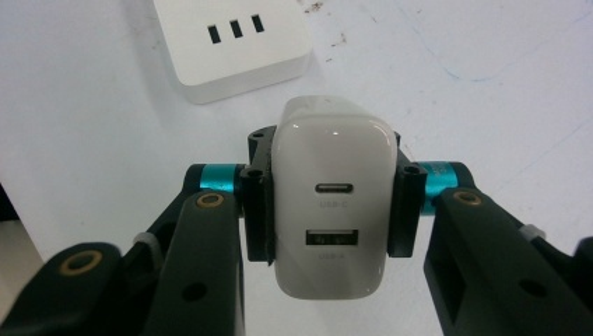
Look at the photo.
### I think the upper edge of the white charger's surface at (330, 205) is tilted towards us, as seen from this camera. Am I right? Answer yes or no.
yes

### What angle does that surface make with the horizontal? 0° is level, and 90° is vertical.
28 degrees

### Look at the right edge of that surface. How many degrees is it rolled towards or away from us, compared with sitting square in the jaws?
towards us by 2 degrees

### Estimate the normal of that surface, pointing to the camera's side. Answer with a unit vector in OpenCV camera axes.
[-0.02, 0.29, -0.96]

